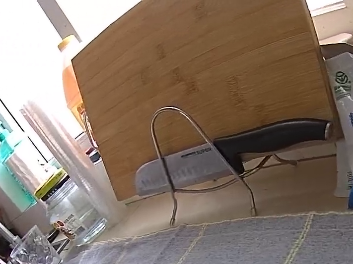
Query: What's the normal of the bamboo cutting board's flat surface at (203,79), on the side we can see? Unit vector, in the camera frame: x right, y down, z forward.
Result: [-0.66, 0.18, -0.73]
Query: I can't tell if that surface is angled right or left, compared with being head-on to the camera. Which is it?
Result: Left
